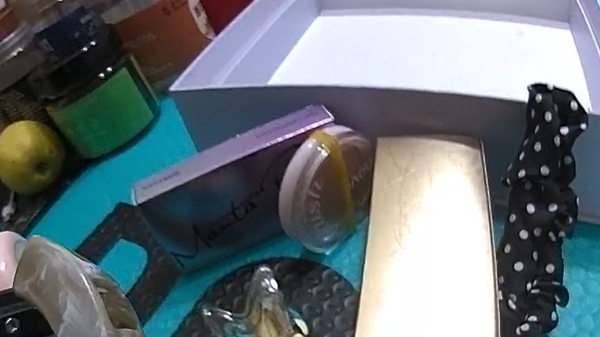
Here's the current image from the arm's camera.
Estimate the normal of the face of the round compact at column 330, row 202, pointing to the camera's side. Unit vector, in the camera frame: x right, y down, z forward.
[0.60, 0.33, -0.73]
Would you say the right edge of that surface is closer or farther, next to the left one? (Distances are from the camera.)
farther
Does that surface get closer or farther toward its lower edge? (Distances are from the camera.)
farther
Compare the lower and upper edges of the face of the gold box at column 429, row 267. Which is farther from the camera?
upper
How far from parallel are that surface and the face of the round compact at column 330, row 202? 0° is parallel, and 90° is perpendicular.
84°
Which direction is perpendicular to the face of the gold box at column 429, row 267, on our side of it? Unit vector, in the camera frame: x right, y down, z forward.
[-0.21, -0.73, -0.65]
